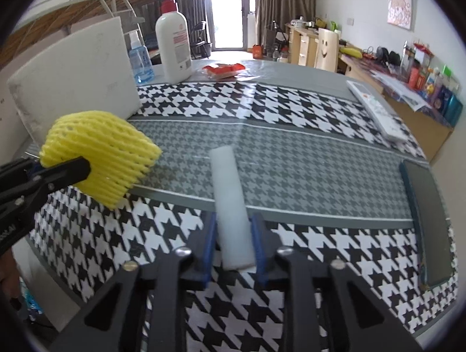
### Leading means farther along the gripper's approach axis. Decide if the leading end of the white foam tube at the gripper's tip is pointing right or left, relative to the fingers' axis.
left

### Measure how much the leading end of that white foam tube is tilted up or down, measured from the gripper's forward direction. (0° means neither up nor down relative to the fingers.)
up by 37°

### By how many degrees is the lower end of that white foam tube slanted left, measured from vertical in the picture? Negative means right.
-10

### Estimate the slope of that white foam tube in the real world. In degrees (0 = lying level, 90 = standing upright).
1°

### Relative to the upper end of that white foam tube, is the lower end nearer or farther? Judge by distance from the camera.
nearer

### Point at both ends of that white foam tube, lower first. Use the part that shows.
(241, 268) and (220, 146)

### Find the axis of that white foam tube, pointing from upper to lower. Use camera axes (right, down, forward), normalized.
x=0.16, y=0.79, z=-0.59

